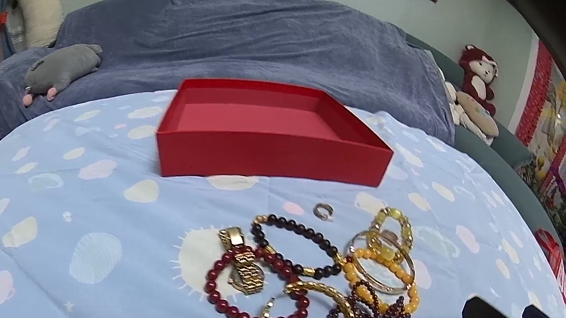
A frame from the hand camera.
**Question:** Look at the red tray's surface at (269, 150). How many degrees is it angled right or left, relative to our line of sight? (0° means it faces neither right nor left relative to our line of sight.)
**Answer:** 11 deg right

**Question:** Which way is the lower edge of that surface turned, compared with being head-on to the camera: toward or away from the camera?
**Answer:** away from the camera

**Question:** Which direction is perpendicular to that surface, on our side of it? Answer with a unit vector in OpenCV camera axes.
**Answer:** x=0.20, y=0.51, z=-0.84

